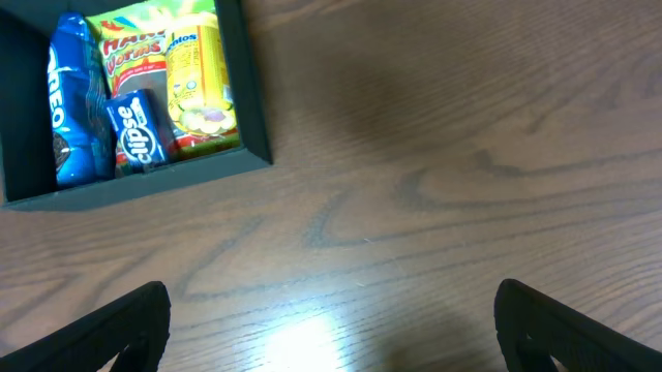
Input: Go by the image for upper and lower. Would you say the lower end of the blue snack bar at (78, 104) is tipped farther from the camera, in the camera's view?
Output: No
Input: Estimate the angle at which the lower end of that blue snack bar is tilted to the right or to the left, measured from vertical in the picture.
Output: Right by 6 degrees
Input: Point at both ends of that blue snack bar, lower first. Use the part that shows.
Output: (87, 187) and (69, 12)
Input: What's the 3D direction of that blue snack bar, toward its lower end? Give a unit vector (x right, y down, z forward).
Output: (0.21, 0.96, -0.15)
